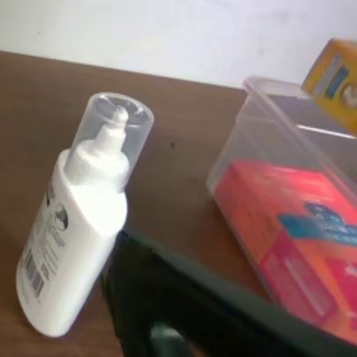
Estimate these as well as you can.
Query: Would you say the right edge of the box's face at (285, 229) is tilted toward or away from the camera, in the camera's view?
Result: Toward the camera
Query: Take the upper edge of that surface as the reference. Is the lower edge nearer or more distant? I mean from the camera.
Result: Nearer
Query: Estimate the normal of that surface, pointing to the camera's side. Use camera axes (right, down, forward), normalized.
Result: (-0.87, -0.16, -0.46)
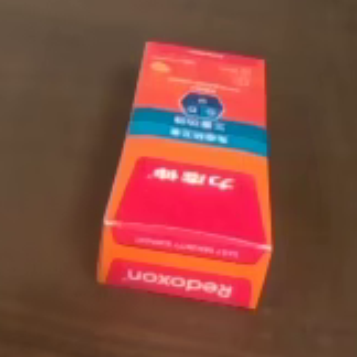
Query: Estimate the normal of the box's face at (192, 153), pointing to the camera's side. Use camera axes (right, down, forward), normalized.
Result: (0.14, -0.74, -0.66)
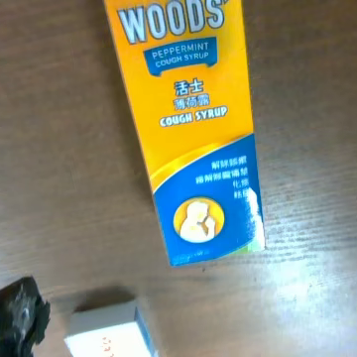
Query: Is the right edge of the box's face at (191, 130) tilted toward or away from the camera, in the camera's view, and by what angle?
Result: Away from the camera by 4 degrees
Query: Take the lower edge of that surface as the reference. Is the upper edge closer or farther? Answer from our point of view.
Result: Closer
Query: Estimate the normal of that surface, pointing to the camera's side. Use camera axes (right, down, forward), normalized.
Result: (0.03, 0.38, -0.92)
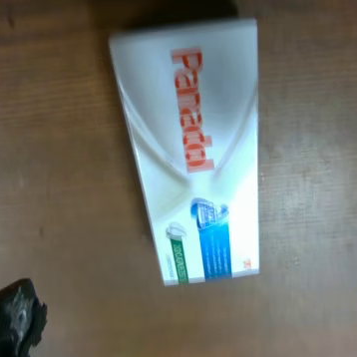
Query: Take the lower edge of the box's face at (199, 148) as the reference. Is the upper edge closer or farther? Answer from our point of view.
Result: Closer
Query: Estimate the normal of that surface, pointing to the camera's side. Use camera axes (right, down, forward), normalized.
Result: (0.04, 0.50, -0.86)
